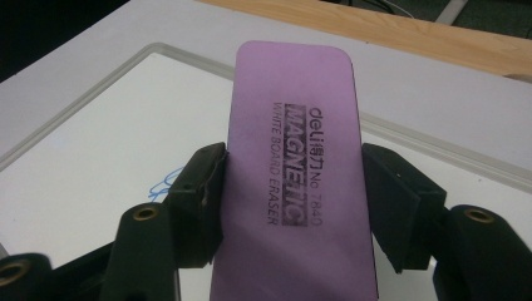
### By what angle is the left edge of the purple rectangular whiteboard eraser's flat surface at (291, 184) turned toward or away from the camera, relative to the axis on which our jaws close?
0°

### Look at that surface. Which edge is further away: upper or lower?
the upper edge

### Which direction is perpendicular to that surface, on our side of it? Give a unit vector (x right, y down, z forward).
[0.02, -0.38, -0.93]

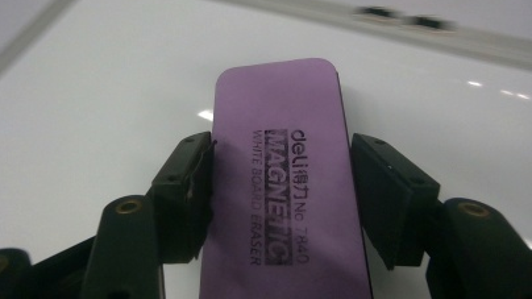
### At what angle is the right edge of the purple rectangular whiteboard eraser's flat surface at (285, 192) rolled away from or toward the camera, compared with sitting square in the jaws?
10° toward the camera

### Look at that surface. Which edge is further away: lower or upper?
the upper edge

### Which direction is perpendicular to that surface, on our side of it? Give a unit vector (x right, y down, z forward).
[-0.12, -0.36, -0.92]

